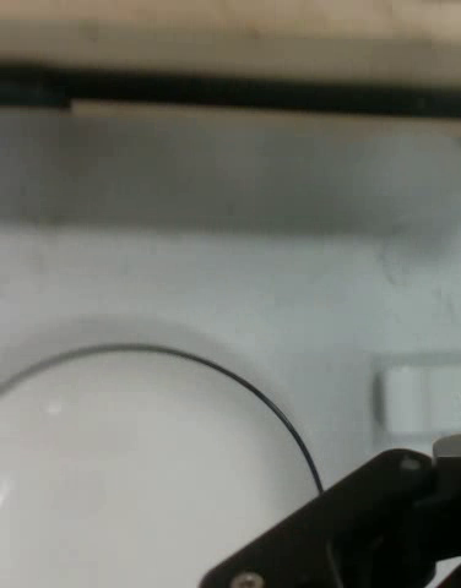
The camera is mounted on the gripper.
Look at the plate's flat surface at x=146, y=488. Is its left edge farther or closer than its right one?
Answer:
farther
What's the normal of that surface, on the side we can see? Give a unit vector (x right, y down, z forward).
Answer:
(-0.19, -0.09, -0.98)
